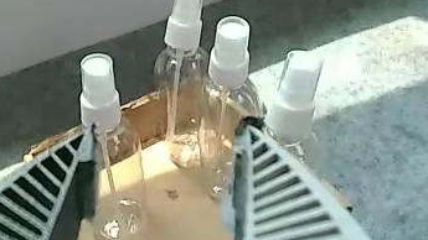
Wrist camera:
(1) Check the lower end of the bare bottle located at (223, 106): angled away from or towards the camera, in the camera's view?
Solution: Away
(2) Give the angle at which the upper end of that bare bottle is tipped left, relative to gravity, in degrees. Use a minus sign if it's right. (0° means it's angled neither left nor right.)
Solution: -7
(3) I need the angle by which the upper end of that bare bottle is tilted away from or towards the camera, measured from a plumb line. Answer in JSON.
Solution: {"direction": "towards", "degrees": 9}
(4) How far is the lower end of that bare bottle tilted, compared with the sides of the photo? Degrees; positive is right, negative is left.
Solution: -10
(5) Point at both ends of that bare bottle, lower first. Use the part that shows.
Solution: (208, 197) and (238, 16)
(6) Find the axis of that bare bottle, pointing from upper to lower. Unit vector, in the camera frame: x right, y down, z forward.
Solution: [-0.09, 0.59, 0.81]
